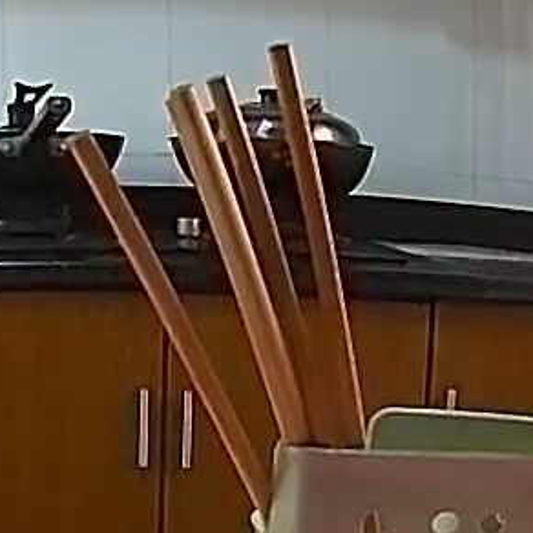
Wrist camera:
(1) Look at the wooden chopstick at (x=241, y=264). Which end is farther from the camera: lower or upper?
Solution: Lower.
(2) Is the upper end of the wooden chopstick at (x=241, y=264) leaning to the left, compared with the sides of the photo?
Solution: Yes.
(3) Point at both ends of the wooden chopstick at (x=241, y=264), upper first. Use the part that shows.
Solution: (x=176, y=86) and (x=300, y=445)
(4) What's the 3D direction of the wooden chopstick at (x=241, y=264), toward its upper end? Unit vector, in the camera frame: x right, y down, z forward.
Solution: (-0.28, -0.89, -0.36)
